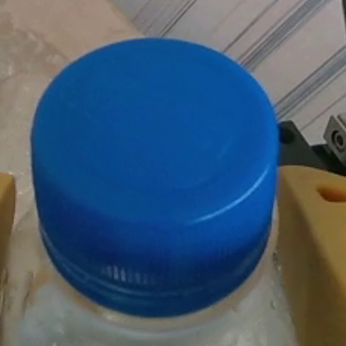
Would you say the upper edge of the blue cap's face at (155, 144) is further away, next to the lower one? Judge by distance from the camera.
yes
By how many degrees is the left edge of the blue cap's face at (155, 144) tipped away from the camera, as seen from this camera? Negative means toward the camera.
-3
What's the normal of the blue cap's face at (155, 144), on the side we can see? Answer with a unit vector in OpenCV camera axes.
x=0.07, y=-0.45, z=-0.89
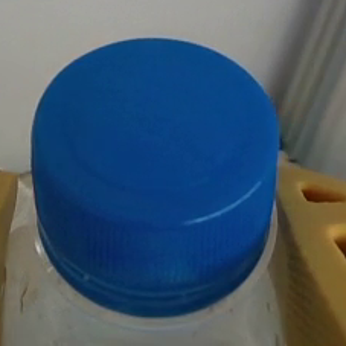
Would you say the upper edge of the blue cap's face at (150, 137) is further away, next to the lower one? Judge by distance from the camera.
yes
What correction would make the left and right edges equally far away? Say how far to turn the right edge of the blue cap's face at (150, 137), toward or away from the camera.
turn it toward the camera by 2°
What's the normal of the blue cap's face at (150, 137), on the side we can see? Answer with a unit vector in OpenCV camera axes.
x=0.05, y=-0.59, z=-0.81
